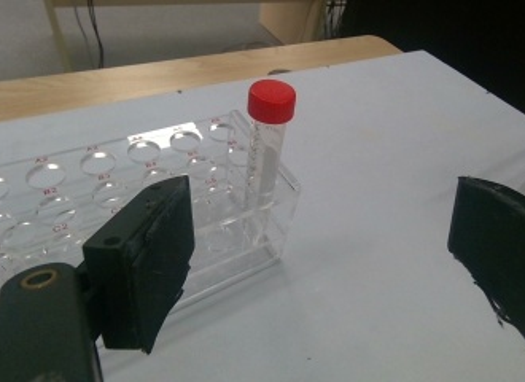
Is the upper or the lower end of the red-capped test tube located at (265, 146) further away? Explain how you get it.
Ends: lower (258, 208); upper (272, 80)
Axis, upper to lower (right, down, forward): [-0.08, 0.65, 0.75]
Result: lower
